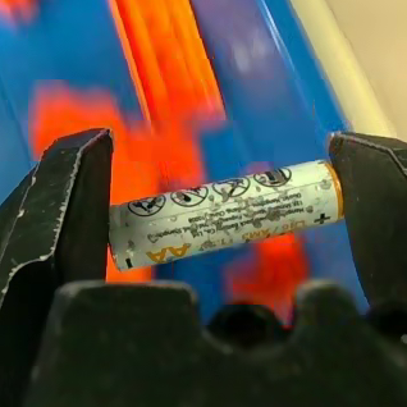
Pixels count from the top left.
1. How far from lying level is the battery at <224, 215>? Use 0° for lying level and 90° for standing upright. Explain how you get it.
Ends: left <109, 244>; right <340, 186>
Axis, right to left (right, down, forward): x=-0.97, y=0.24, z=-0.08
Up: x=0.23, y=-0.11, z=-0.97
Result: 10 deg
